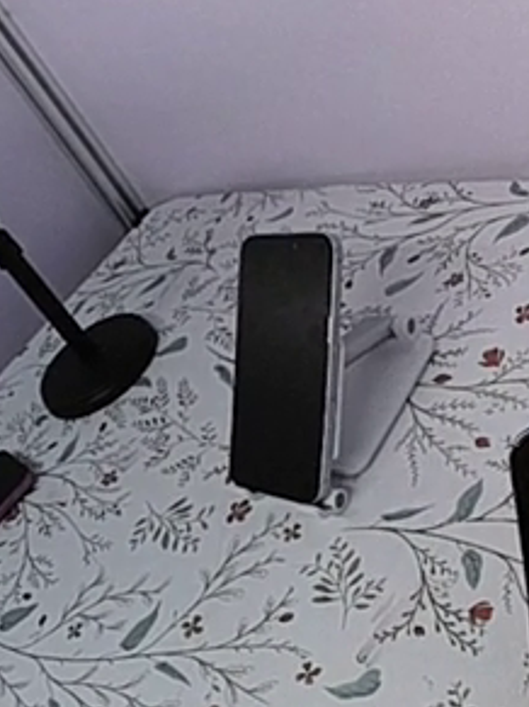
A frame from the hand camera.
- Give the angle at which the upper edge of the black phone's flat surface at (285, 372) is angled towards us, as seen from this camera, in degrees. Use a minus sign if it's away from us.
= 2
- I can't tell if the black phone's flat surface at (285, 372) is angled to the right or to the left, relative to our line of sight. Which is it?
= To the left.
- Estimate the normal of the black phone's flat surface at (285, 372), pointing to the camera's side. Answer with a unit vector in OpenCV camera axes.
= x=-0.68, y=0.01, z=-0.74
